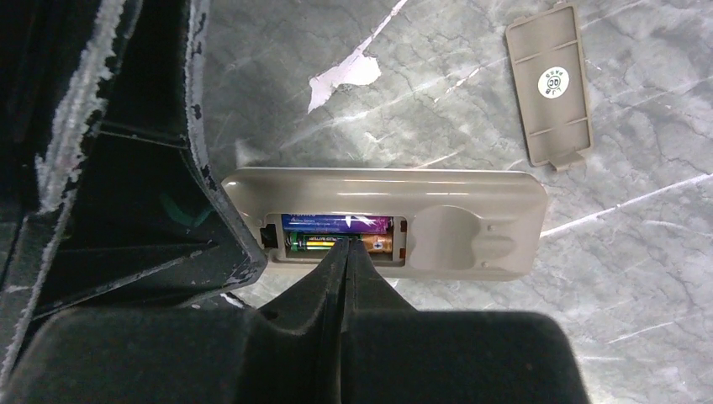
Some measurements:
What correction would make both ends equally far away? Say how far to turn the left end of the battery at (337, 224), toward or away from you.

Turn it 7 degrees toward me

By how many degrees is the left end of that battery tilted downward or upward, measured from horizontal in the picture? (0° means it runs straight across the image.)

0 degrees

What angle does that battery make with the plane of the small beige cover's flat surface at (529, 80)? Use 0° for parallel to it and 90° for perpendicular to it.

2 degrees

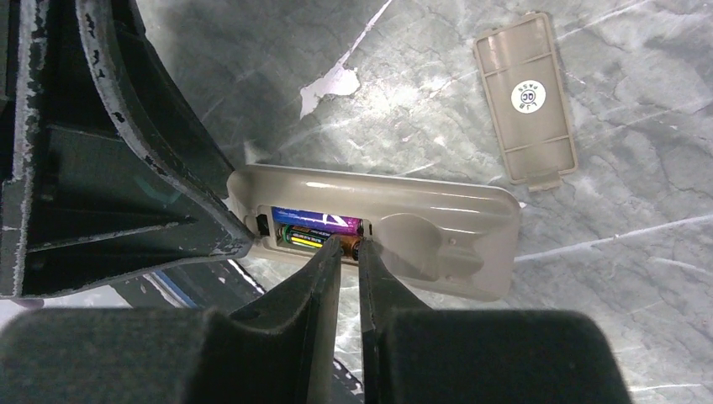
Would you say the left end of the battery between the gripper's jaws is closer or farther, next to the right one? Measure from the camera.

Farther

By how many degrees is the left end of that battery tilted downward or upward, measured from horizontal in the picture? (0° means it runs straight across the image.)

9 degrees up

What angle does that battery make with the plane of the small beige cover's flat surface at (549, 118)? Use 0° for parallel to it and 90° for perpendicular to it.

1 degree

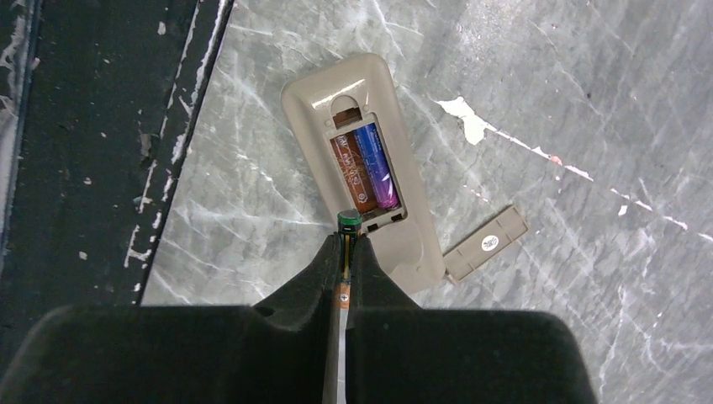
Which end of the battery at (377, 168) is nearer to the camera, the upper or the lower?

Upper

